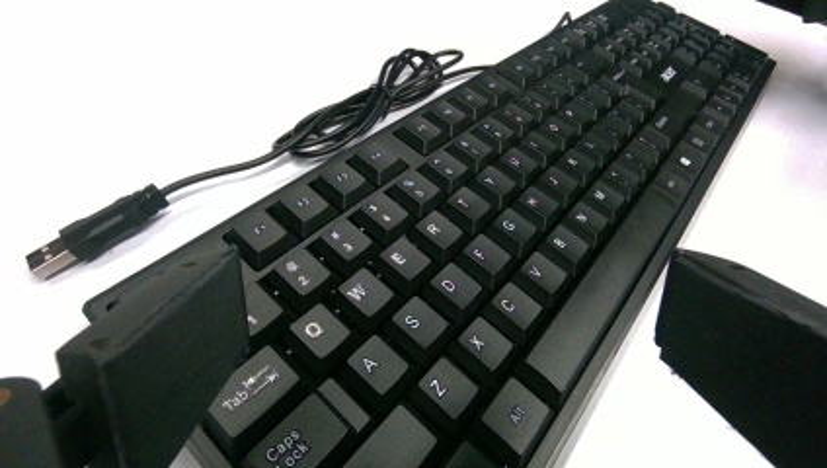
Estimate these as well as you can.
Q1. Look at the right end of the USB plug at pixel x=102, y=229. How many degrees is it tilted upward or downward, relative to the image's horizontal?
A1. 31° upward

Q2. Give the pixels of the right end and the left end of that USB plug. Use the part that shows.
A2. x=162, y=193 and x=32, y=271

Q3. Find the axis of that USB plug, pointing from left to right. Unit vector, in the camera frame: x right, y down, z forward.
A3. (0.65, -0.60, 0.47)

